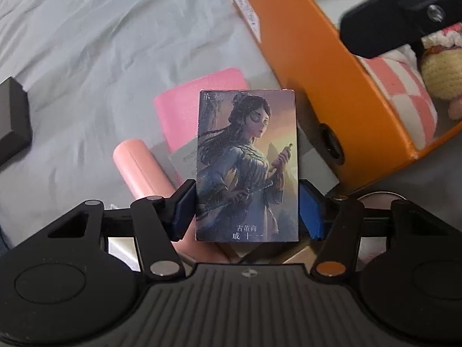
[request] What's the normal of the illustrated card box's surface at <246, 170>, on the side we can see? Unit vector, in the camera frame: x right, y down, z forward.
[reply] (-0.09, -0.10, -0.99)
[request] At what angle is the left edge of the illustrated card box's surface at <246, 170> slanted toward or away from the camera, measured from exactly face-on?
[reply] 2° away from the camera
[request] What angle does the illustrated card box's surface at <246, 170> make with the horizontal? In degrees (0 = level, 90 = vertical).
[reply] 7°
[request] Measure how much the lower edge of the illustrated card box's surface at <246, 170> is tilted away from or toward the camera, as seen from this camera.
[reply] 6° toward the camera
